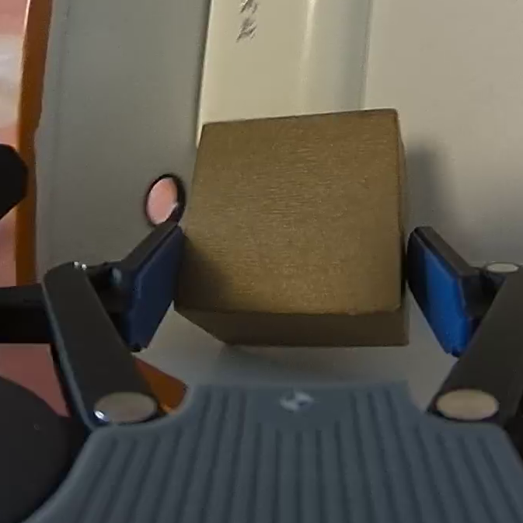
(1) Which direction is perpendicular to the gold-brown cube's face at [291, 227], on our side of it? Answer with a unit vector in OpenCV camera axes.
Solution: (-0.28, -0.28, -0.92)
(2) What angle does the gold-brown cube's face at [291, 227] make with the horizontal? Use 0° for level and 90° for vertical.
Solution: 37°
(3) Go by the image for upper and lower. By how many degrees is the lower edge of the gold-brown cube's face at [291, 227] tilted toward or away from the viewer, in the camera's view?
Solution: toward the viewer by 20°
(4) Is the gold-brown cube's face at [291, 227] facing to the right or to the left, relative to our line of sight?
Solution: to the left
